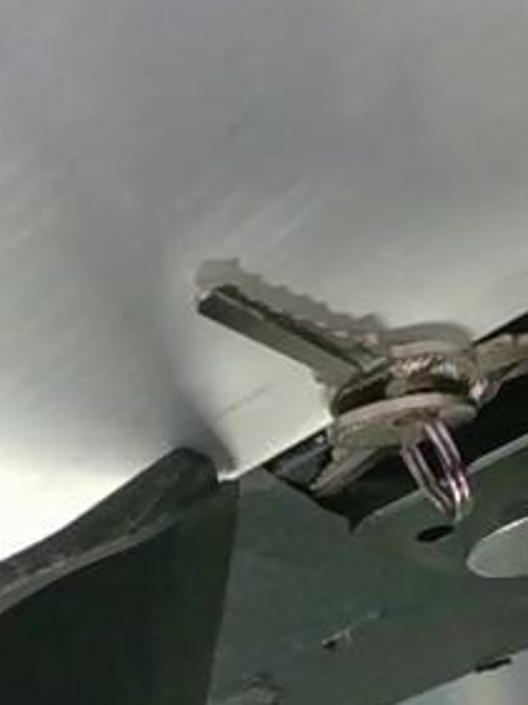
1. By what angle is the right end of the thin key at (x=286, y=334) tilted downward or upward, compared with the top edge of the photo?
25 degrees downward
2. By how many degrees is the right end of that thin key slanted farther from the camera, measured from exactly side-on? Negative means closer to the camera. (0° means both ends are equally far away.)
42
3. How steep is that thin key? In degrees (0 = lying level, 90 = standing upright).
2 degrees
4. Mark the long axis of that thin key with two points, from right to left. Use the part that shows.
(x=371, y=374) and (x=199, y=294)
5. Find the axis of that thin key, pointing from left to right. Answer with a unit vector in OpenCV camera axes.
x=0.69, y=0.31, z=0.65
